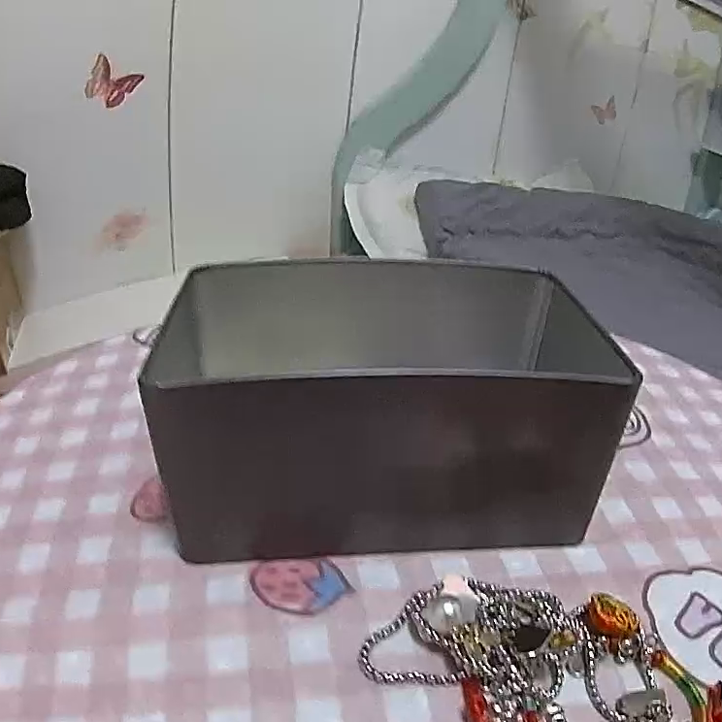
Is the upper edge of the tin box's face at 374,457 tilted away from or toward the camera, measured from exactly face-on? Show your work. Normal (right, down, forward): x=0.07, y=0.47, z=-0.88
Result: toward the camera
